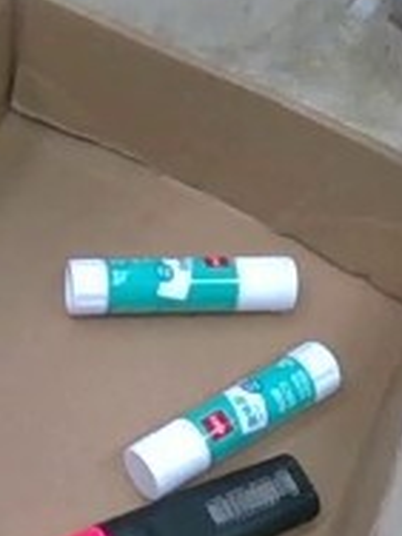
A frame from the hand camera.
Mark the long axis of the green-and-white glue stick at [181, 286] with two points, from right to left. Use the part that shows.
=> [298, 284] and [66, 288]
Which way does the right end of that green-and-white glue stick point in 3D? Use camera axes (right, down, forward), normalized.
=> (0.97, -0.01, 0.24)
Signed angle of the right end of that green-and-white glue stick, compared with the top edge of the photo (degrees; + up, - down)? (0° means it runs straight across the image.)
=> 1
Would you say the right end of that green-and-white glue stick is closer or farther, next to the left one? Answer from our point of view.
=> Farther
